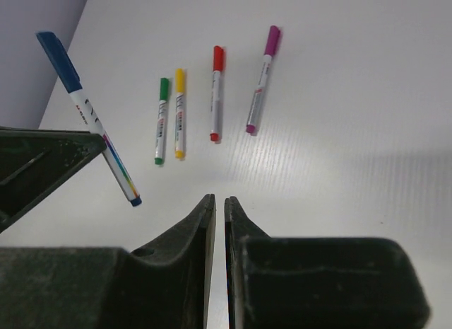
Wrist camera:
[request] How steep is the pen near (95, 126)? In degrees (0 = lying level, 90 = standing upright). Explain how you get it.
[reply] Ends: upper (43, 31); lower (138, 205)
Axis, lower to upper (right, down, forward): (-0.37, -0.89, -0.28)
Up: (-0.51, -0.28, -0.81)
Result: 42 degrees
